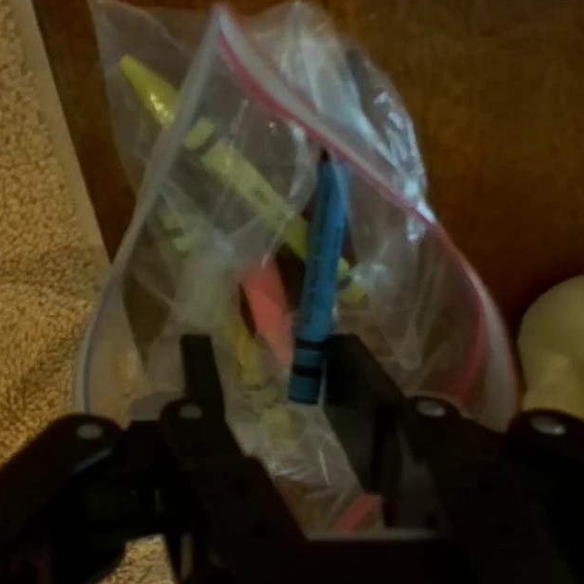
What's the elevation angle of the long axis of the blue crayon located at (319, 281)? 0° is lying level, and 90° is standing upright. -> 19°.
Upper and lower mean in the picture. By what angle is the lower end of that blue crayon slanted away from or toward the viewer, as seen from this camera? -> 0°.
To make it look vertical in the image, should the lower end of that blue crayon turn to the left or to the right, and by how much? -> Turn it 8° right.
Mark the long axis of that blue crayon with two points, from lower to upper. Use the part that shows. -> (302, 403) and (337, 157)
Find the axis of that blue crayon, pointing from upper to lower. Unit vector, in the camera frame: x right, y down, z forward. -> x=-0.13, y=0.99, z=0.03
